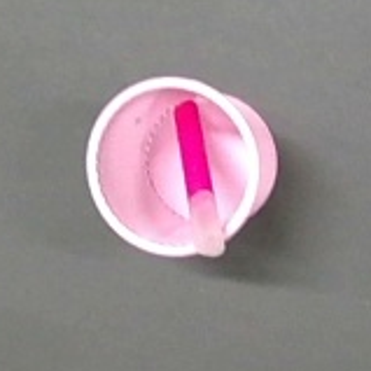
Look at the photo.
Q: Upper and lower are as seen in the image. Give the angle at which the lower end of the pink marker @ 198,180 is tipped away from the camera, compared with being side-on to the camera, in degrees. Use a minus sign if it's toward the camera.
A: -42
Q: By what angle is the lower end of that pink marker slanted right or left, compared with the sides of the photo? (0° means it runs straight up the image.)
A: 10° right
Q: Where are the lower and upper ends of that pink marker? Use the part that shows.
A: 211,256 and 184,101
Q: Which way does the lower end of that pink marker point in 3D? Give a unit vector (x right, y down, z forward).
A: x=0.12, y=0.74, z=-0.67
